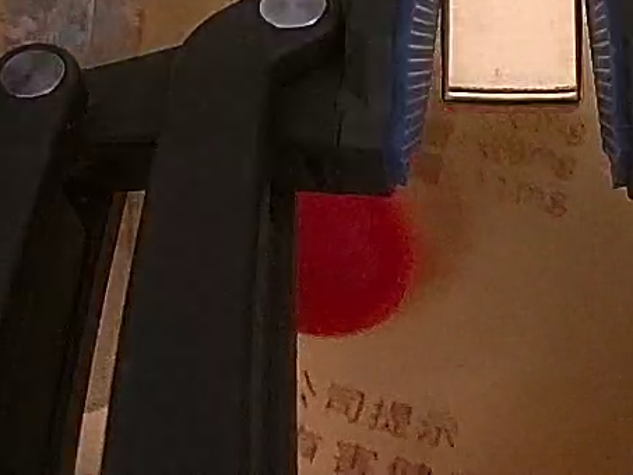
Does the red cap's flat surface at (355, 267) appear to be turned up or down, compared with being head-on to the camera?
down
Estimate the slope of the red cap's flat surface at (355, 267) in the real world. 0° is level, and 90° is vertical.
10°
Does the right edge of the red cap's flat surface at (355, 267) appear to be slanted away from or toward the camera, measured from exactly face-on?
toward
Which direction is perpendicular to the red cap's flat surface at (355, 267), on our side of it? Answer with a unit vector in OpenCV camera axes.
(-0.29, 0.20, -0.94)
